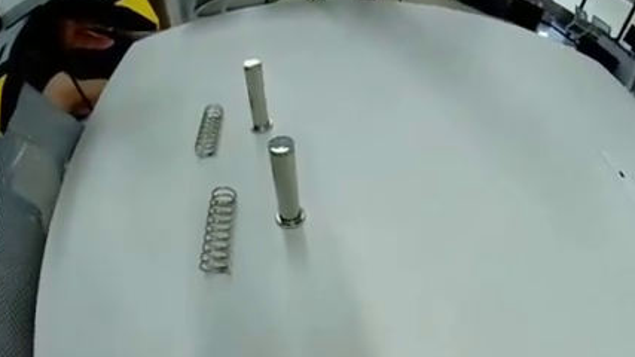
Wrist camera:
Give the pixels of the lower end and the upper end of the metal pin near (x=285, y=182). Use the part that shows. (x=292, y=228) and (x=279, y=135)
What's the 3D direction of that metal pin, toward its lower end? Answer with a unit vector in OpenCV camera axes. [0.01, 0.68, 0.73]
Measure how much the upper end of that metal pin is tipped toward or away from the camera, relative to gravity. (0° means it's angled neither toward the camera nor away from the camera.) toward by 1°
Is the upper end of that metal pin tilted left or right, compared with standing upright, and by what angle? 0°
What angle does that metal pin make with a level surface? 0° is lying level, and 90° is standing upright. 89°
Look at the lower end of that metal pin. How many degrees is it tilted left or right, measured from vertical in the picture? right by 8°
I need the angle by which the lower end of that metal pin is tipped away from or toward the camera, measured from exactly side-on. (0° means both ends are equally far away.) away by 49°
